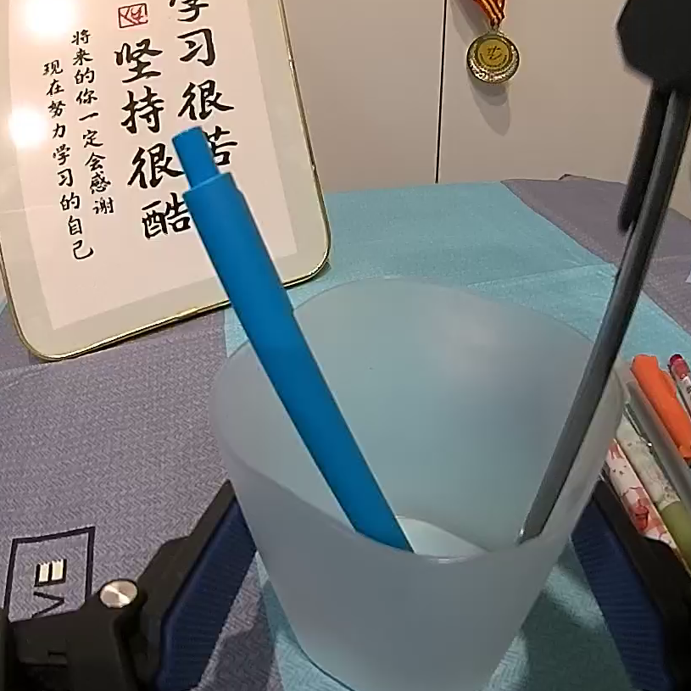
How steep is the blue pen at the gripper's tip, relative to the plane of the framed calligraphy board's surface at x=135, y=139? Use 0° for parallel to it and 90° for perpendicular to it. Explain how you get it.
Ends: upper x=188, y=129; lower x=392, y=562
Axis, lower to upper (right, down, forward): x=-0.38, y=-0.87, z=-0.31
Other normal: x=0.39, y=0.11, z=-0.91
Result: 2°
